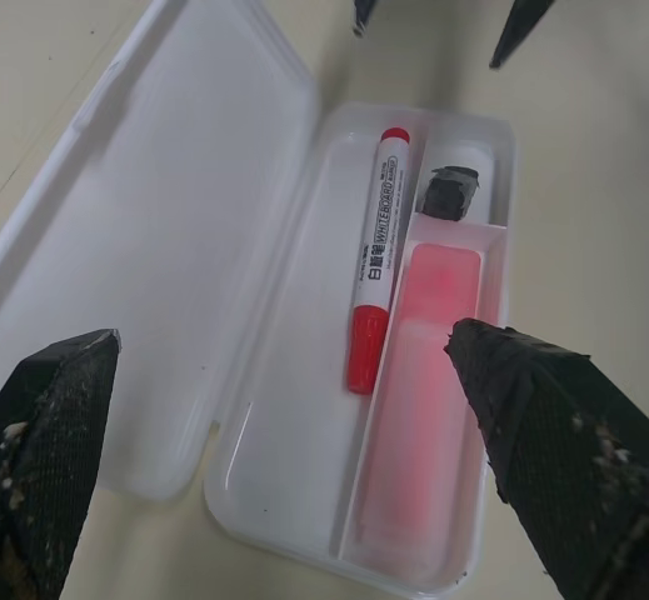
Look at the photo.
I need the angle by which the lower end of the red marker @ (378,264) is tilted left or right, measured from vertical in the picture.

8° left

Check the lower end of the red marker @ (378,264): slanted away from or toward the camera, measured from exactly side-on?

toward the camera

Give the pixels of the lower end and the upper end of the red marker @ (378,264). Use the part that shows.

(360,394) and (395,127)

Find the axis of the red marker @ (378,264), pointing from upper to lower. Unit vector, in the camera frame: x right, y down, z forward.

(-0.16, 0.89, -0.43)

